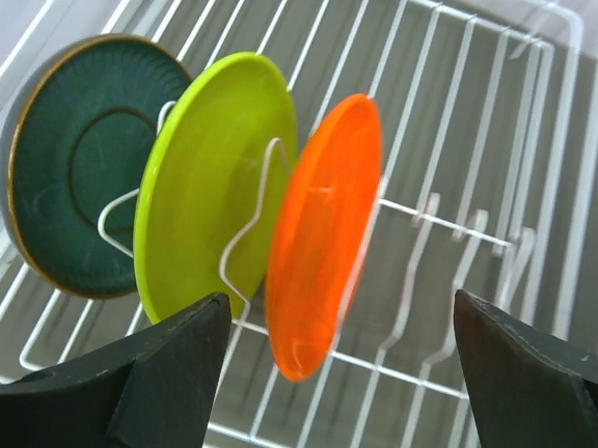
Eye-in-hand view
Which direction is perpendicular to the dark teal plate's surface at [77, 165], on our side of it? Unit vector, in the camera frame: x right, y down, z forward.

(0.87, 0.17, -0.47)

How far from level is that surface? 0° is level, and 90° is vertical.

64°

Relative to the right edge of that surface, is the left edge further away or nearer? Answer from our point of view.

nearer

